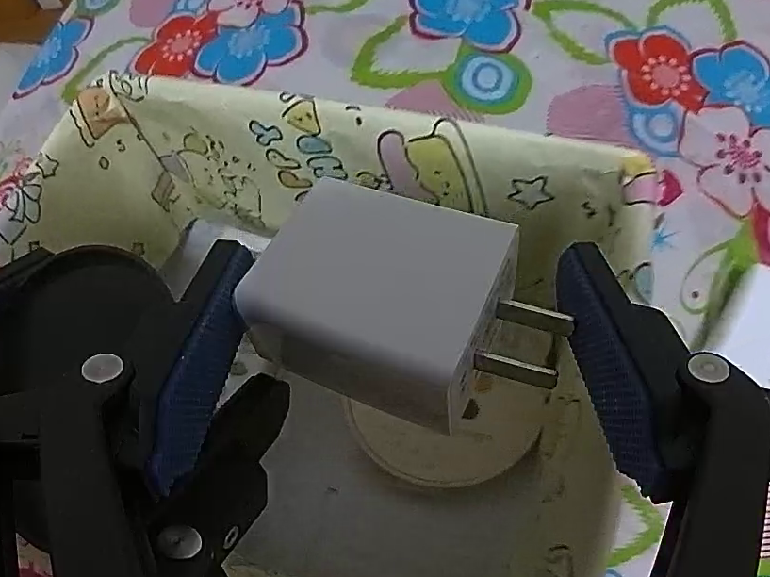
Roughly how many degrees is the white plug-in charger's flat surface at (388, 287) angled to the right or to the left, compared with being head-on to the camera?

To the left by 8 degrees

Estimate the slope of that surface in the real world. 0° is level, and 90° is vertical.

9 degrees

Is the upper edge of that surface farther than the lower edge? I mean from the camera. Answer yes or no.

Yes

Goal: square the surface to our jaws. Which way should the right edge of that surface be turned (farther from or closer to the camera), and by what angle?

Turn it farther from the camera by 6 degrees

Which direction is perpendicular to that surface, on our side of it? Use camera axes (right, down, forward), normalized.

x=-0.12, y=-0.54, z=-0.84

